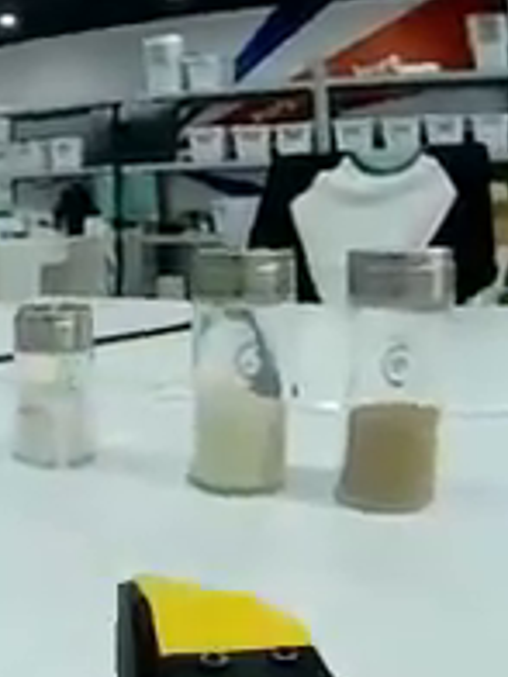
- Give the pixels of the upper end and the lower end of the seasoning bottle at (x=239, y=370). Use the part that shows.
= (x=233, y=248) and (x=239, y=492)
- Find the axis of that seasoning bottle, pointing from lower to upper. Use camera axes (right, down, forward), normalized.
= x=-0.04, y=-0.99, z=-0.15
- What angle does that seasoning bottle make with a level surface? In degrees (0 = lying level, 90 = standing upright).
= 87°
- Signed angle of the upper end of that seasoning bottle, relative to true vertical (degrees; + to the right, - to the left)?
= -3
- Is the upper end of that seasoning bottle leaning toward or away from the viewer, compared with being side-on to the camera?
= toward the viewer
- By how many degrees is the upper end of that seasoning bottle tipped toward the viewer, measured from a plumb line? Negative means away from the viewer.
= -1
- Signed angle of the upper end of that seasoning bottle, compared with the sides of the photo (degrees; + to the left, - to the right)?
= 2
